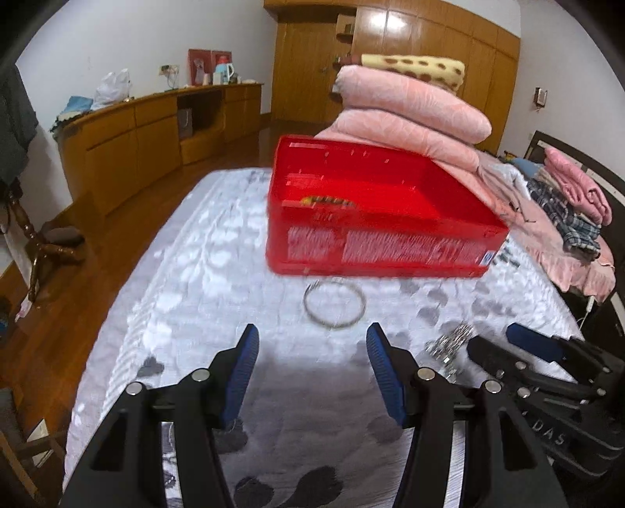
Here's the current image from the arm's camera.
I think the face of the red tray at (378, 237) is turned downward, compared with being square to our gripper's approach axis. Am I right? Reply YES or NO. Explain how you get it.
Normal (right, down, forward): (0.07, 0.64, -0.77)
Fingers: (-0.01, -0.22, 0.98)
Result: YES
